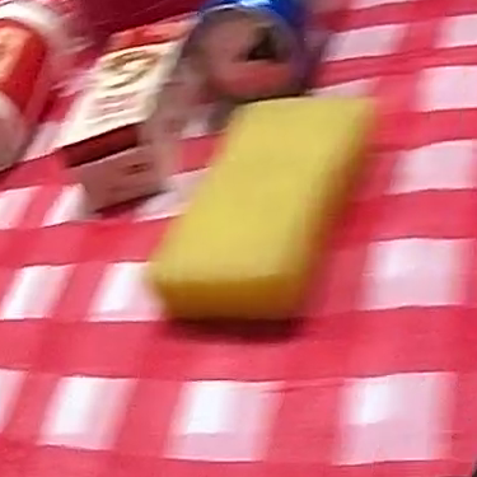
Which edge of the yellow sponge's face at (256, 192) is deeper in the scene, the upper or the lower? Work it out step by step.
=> Normal (right, down, forward): (-0.39, -0.71, -0.59)
Result: The upper edge.
